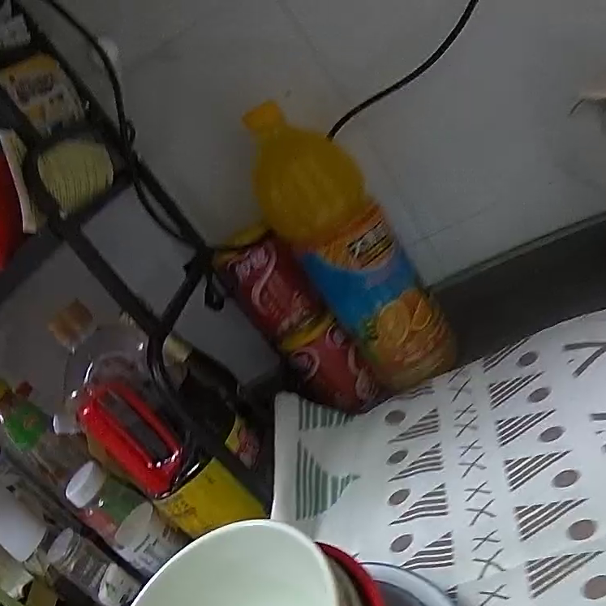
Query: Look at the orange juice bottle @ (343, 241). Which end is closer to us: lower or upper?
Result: upper
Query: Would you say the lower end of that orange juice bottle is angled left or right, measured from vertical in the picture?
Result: right
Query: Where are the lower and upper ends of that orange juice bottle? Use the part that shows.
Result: (430, 379) and (255, 107)
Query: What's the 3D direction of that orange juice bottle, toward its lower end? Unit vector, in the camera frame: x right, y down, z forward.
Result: [0.56, 0.80, 0.23]
